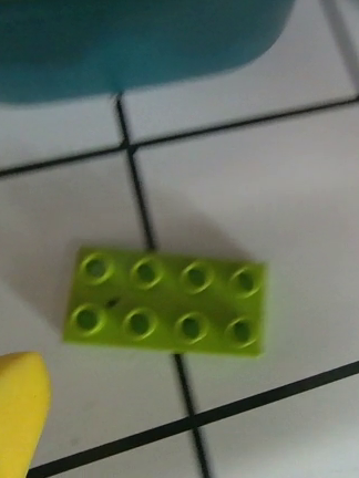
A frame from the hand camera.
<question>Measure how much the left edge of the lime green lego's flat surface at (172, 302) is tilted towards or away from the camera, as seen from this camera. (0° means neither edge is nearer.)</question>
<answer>Away by 6 degrees.</answer>
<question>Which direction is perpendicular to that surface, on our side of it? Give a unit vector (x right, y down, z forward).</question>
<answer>[-0.09, -0.18, -0.98]</answer>
